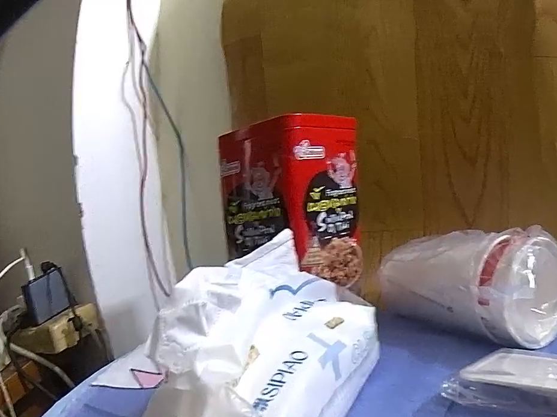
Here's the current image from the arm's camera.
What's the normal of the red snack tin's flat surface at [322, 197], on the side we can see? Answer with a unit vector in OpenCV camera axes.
x=0.69, y=-0.09, z=-0.72
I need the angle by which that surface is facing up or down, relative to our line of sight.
7° up
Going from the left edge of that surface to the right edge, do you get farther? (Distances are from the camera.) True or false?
true
